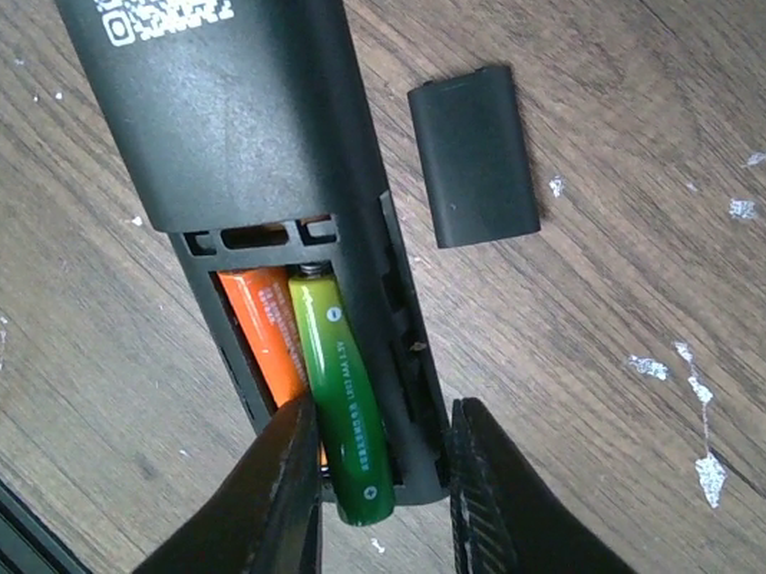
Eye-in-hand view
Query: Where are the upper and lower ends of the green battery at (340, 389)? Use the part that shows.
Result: (309, 267) and (373, 523)
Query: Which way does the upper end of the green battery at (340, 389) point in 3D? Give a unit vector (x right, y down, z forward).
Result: (-0.19, -0.90, -0.39)
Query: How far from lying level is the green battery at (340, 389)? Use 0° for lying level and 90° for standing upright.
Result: 9 deg
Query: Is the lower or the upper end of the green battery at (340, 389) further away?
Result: lower
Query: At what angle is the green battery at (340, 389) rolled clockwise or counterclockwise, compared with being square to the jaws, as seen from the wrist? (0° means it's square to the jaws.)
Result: counterclockwise by 10 deg
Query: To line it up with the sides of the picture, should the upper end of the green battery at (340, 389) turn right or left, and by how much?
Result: turn it right by 14 deg
